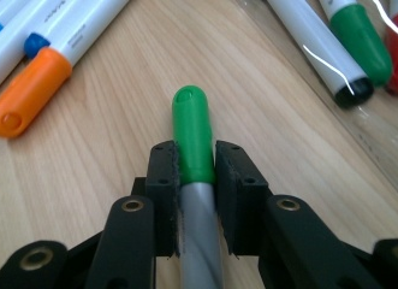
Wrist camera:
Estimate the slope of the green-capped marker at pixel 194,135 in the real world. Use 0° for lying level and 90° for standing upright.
1°
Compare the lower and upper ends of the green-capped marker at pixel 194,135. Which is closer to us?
The lower end
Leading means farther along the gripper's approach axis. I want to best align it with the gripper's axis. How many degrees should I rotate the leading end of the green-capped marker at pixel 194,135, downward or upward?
Turn it downward by 46°
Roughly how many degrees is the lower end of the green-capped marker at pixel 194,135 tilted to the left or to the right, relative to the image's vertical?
To the right by 8°
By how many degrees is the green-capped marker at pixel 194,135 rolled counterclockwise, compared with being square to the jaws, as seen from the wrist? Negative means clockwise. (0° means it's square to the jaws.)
7
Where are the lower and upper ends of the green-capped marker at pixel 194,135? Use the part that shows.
201,185 and 187,85
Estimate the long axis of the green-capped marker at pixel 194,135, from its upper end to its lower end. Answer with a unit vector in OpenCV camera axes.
x=0.13, y=0.89, z=-0.44
